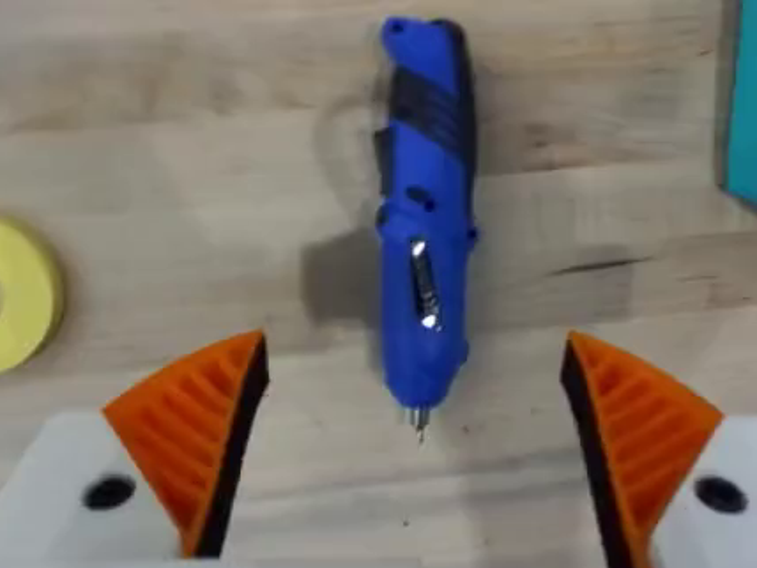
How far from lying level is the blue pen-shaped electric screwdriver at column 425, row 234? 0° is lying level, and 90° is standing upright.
2°
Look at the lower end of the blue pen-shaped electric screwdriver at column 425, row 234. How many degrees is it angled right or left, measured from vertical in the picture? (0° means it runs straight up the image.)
left by 2°
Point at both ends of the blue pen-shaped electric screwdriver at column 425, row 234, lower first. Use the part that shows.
column 419, row 434 and column 432, row 18
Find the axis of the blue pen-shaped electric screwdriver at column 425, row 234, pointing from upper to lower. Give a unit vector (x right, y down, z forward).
[-0.02, 0.99, 0.11]
